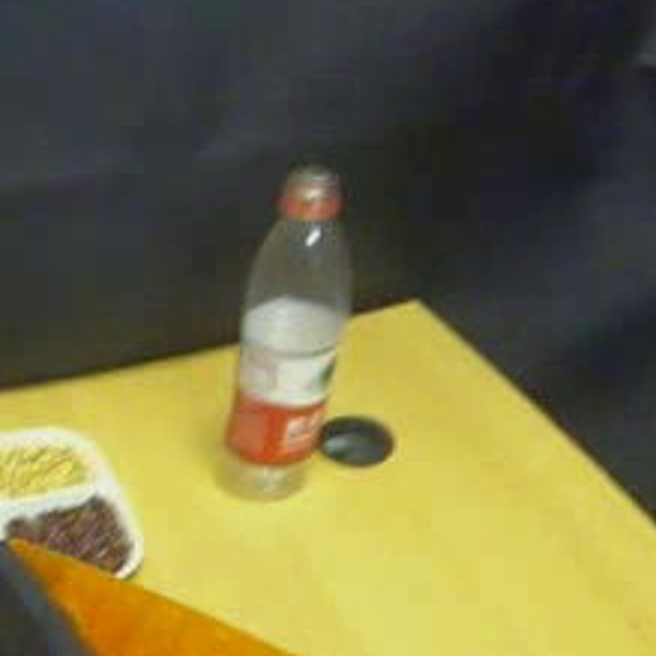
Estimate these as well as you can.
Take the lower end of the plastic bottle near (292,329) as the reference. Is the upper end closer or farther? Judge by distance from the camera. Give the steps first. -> Ends: upper (312,168); lower (259,488)
Axis, lower to upper (right, down, forward): [0.13, -0.93, -0.35]
Result: Closer
